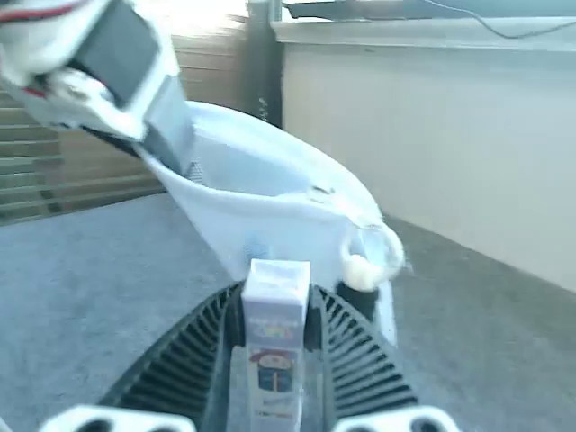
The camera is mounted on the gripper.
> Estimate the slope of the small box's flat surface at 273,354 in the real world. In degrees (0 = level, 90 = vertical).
87°
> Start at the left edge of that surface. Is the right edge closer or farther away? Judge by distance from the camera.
Closer
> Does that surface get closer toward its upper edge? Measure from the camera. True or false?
True
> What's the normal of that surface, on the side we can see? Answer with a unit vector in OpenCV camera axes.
x=-0.10, y=0.42, z=-0.90
